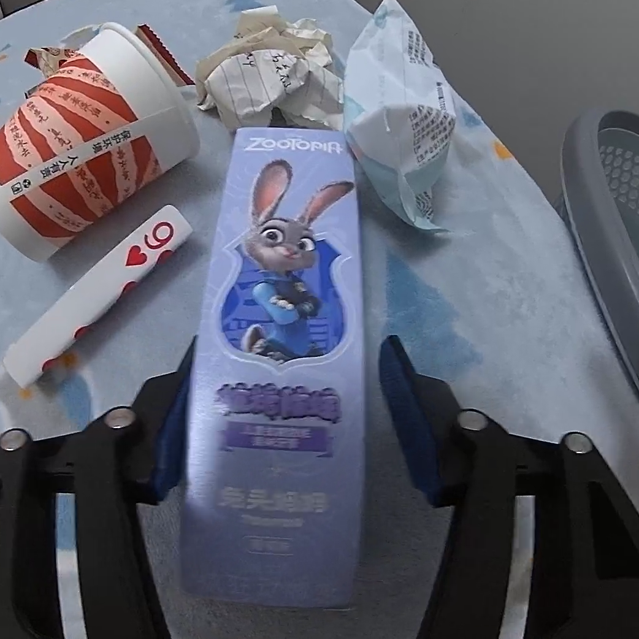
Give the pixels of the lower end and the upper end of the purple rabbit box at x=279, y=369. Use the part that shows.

x=266, y=606 and x=296, y=128

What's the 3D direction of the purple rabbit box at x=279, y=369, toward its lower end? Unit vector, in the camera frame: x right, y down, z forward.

[-0.02, 0.94, -0.33]

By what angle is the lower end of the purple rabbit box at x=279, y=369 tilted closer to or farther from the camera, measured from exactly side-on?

closer by 18 degrees

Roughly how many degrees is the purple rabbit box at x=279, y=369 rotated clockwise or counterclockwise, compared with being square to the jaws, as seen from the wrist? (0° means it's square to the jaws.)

CW by 4 degrees

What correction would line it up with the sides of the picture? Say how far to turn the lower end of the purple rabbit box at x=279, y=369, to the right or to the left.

turn it right by 4 degrees

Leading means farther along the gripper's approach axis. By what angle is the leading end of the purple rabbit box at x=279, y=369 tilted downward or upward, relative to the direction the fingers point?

up by 46 degrees

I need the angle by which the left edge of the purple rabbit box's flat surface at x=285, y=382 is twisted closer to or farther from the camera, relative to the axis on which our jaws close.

0 degrees

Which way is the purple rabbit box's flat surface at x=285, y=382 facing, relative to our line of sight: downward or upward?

up

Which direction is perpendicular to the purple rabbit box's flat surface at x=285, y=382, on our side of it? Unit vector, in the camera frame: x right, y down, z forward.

[0.08, -0.33, -0.94]

